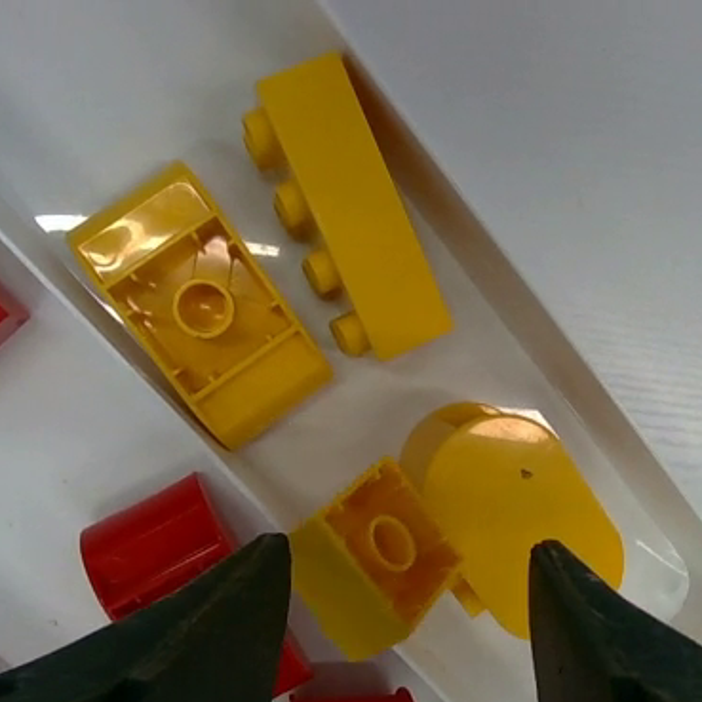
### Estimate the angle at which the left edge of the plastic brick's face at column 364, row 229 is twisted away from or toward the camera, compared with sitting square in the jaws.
13° toward the camera

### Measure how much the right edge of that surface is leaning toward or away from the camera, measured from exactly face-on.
8° away from the camera

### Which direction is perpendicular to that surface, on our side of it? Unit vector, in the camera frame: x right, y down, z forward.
(0.11, 0.01, -0.99)

